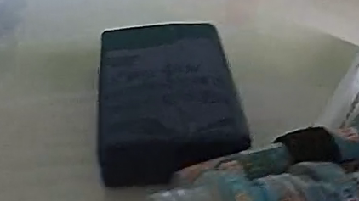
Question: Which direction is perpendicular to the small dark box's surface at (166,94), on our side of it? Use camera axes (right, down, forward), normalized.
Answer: (0.03, -0.82, -0.57)

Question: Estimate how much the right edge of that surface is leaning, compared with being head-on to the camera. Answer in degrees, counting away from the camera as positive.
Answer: 1

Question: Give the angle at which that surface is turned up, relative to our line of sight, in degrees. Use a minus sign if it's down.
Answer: 56

